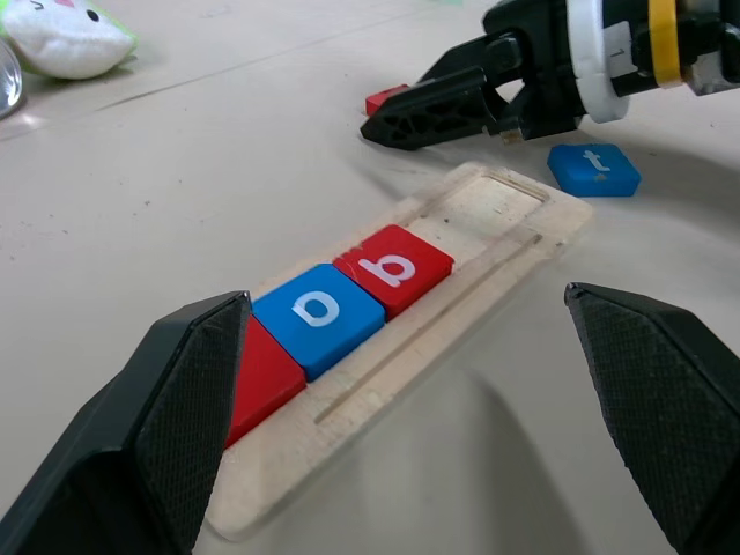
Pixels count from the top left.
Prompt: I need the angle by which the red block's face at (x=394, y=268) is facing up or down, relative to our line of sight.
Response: up by 46 degrees

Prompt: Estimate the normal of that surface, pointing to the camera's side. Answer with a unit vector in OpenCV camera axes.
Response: [-0.01, -0.71, -0.71]

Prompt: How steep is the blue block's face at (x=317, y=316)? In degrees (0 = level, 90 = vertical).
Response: 0 degrees

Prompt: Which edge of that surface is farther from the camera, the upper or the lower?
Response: upper

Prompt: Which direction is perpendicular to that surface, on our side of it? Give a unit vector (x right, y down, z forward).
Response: [-0.01, -0.71, -0.70]

